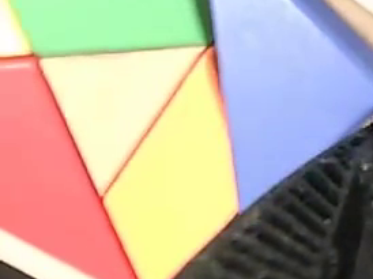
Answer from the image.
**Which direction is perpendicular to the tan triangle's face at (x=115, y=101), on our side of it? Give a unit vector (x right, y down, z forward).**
[-0.32, 0.56, -0.76]

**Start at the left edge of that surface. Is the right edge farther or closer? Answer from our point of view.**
Closer

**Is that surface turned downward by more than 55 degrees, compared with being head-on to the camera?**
No

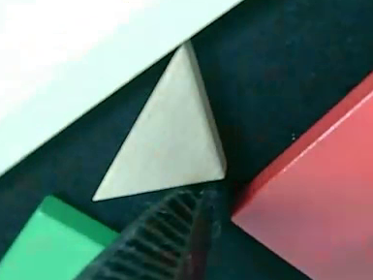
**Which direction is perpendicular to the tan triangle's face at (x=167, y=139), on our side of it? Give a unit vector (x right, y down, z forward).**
[-0.26, 0.49, -0.83]

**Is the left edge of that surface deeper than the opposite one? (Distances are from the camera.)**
Yes

